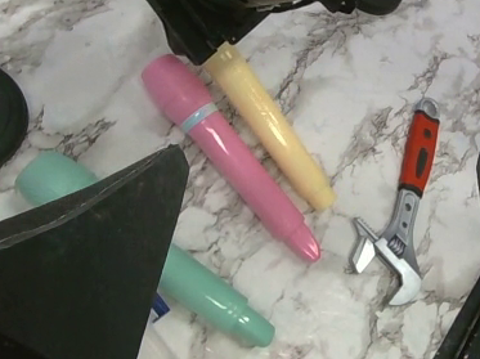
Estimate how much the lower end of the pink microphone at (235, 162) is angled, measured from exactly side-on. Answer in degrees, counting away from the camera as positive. 1
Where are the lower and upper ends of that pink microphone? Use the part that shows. (317, 259) and (151, 62)
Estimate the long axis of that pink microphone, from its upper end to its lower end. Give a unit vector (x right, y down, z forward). x=0.64, y=0.77, z=0.04
